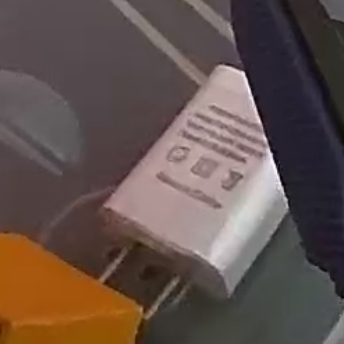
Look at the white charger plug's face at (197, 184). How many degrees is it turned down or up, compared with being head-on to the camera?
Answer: 28 deg up
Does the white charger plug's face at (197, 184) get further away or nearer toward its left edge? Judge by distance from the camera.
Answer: further away
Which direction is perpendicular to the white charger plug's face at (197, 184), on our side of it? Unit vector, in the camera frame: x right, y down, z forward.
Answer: [-0.17, -0.48, -0.86]
